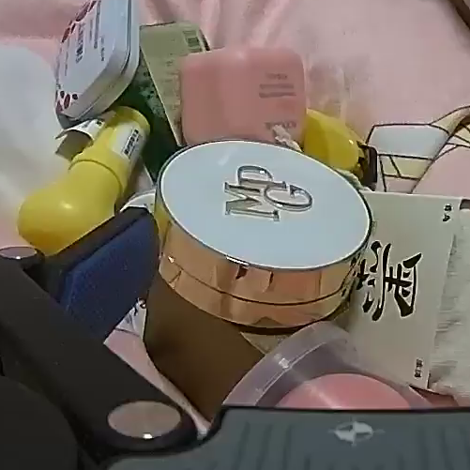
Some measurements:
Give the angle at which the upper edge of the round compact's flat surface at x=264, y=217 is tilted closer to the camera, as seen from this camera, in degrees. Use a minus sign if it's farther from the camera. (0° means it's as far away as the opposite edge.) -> -48
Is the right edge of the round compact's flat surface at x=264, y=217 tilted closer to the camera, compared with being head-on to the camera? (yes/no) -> No.
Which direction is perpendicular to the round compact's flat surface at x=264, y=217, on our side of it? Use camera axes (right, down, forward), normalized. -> x=0.18, y=-0.71, z=-0.67
